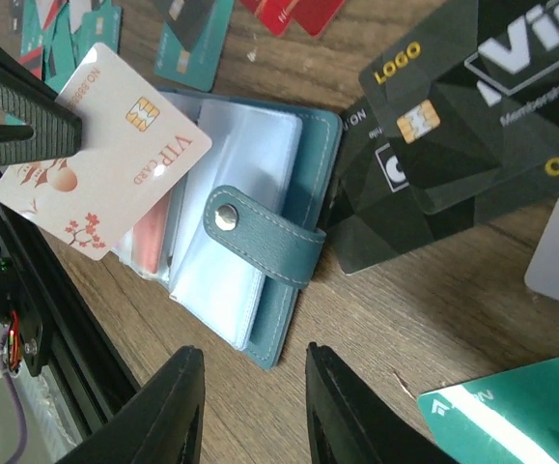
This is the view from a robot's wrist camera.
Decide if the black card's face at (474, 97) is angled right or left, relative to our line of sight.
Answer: Left
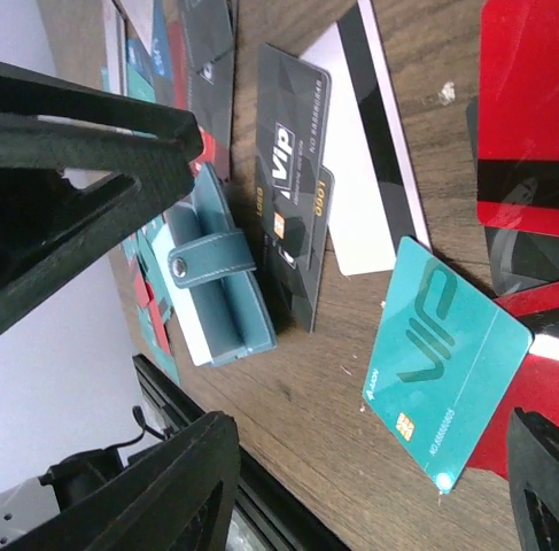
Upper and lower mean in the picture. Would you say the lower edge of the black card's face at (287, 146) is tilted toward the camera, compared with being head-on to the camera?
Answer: No
